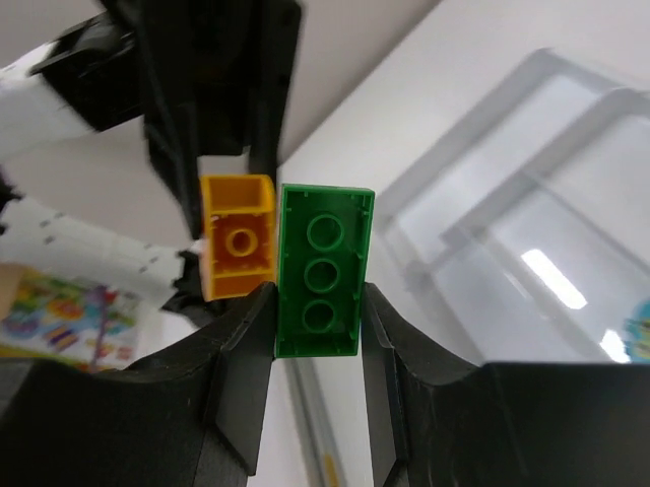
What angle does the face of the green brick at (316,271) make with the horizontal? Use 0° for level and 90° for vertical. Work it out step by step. Normal (right, down, forward): x=0.19, y=0.23, z=-0.95
Up: x=-0.68, y=-0.41, z=-0.61
Result: 69°
